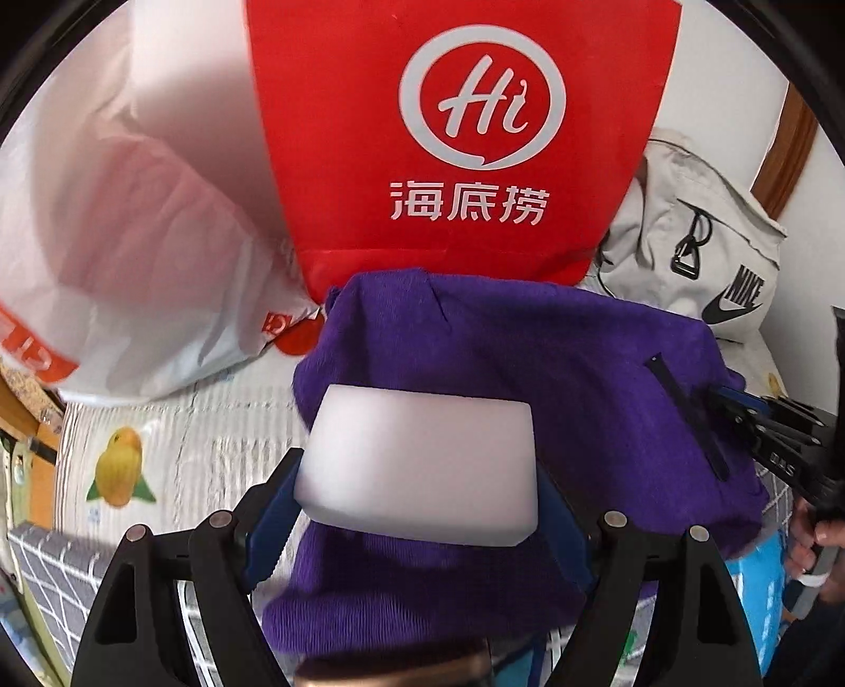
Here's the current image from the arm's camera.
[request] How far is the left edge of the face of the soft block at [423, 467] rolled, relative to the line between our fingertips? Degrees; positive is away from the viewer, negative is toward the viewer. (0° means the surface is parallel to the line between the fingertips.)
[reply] 0
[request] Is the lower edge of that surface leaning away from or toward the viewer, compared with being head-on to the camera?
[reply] toward the viewer
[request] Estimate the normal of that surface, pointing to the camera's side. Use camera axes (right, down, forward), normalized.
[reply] [0.03, -0.70, -0.71]
